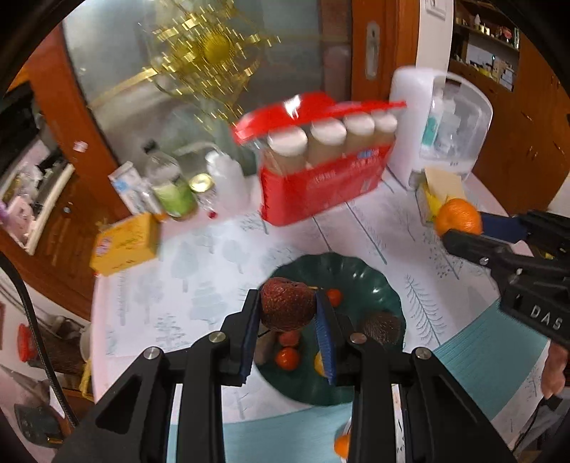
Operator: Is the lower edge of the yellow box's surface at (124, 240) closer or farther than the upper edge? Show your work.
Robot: Normal (right, down, forward): [-0.07, -0.59, -0.80]
Result: closer
